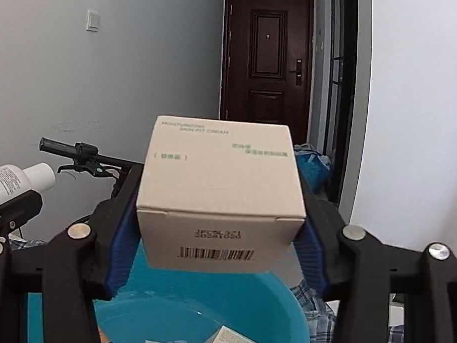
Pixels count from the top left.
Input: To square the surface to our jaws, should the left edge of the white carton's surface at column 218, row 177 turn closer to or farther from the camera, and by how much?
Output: Turn it farther from the camera by 4 deg.
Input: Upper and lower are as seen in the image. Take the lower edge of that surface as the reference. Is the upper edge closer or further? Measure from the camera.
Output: Further.
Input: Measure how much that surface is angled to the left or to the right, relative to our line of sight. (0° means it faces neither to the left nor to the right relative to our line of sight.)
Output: Right by 6 deg.
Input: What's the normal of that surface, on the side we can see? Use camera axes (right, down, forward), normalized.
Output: x=0.11, y=-0.57, z=-0.82
